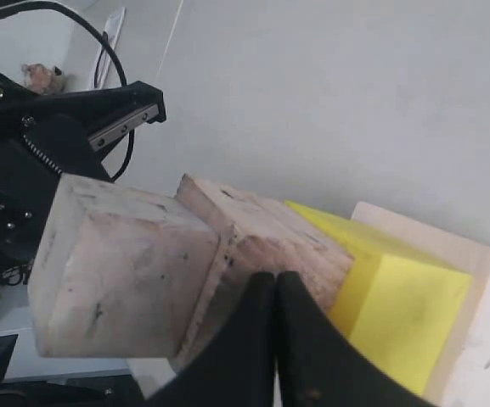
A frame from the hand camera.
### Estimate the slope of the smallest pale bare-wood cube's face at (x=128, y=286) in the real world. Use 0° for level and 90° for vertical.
87 degrees.

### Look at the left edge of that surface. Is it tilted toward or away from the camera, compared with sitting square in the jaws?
Toward.

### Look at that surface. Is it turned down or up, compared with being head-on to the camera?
Down.

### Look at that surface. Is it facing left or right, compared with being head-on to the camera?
Right.

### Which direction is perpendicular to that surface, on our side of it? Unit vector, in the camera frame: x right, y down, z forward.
(0.47, 0.25, -0.85)

